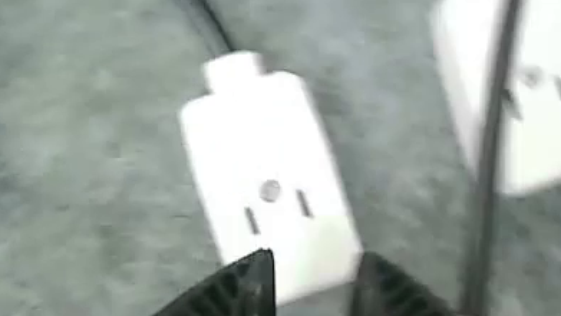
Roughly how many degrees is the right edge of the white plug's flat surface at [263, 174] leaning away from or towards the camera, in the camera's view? Towards the camera by 3 degrees.
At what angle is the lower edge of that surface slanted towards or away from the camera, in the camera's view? Away from the camera by 1 degree.
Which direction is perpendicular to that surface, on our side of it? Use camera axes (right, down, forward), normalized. (-0.02, 0.00, -1.00)
